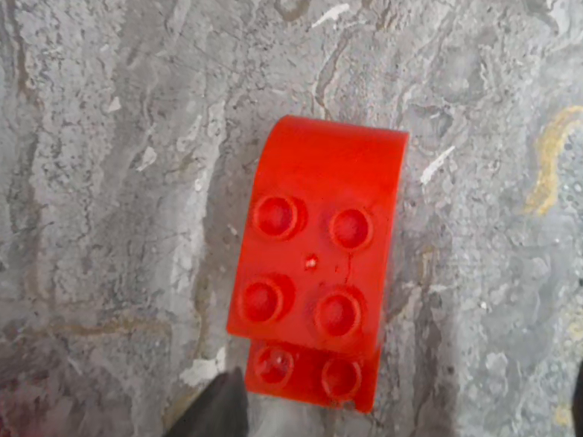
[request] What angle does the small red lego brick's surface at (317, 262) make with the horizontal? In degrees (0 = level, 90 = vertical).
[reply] 2 degrees
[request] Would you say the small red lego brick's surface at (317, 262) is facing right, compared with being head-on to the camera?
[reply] nope
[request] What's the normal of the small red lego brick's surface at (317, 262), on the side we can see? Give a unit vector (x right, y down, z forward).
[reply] x=-0.25, y=0.03, z=-0.97
